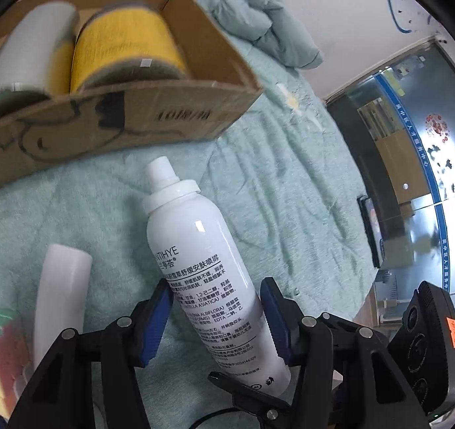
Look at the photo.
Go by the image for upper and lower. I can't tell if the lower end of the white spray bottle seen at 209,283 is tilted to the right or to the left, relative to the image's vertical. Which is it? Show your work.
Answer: Ends: lower 273,399; upper 152,160
Result: Right.
